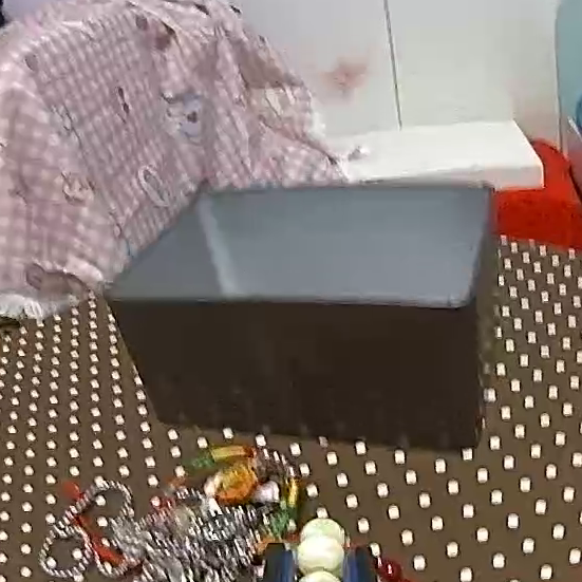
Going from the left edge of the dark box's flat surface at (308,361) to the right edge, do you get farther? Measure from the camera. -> no
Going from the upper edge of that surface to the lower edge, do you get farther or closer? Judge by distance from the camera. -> farther
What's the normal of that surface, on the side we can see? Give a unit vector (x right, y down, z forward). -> (-0.33, 0.55, -0.77)
